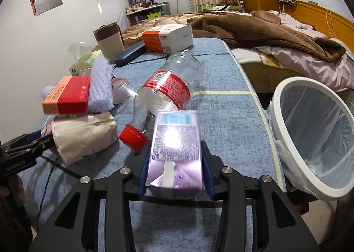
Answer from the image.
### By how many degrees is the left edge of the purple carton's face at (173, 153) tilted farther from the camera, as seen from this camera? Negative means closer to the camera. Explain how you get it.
Normal (right, down, forward): x=-0.02, y=-0.63, z=-0.78
Result: 3

